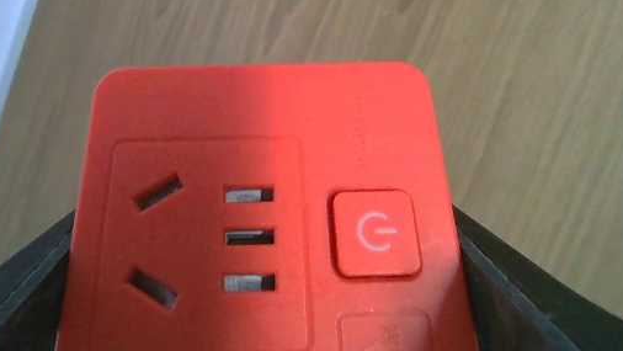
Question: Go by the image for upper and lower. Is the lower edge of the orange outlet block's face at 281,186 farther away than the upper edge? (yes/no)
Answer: No.

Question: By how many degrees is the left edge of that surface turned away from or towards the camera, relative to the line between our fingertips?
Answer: 0°.

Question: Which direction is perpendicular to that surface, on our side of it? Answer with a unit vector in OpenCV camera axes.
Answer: [0.09, -0.17, -0.98]

